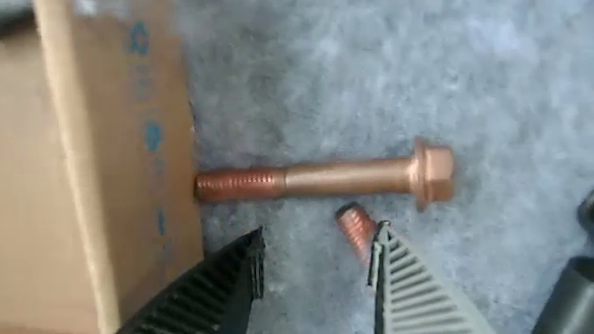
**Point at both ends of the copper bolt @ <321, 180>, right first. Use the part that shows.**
<455, 171> and <194, 189>

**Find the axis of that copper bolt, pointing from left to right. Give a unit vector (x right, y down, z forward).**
x=0.96, y=-0.08, z=-0.28

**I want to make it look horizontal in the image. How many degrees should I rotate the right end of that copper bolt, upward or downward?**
Turn it down by 4 degrees

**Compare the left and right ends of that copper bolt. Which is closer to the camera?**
Right

